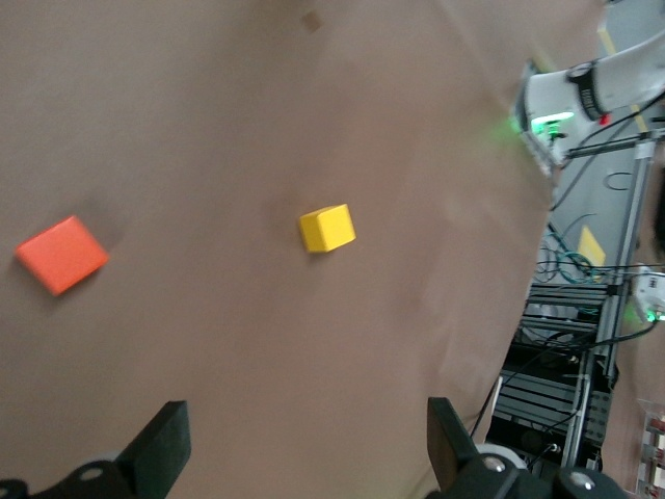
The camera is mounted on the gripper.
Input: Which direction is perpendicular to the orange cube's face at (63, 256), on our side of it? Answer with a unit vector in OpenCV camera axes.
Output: [0.62, -0.09, -0.78]
